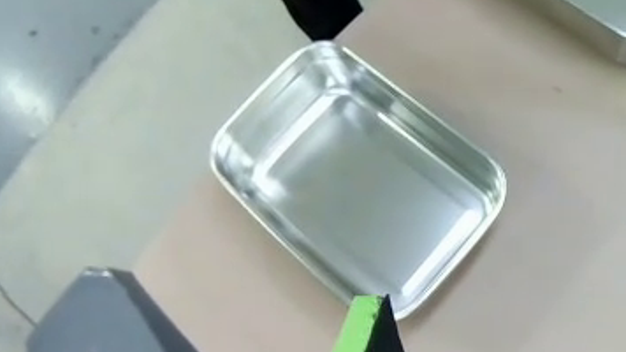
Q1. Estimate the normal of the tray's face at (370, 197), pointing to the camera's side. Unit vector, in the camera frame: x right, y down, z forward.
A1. x=-0.28, y=-0.32, z=-0.91

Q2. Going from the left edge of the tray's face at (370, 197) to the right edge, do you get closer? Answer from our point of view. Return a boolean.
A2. True

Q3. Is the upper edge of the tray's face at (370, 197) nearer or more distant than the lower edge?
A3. More distant

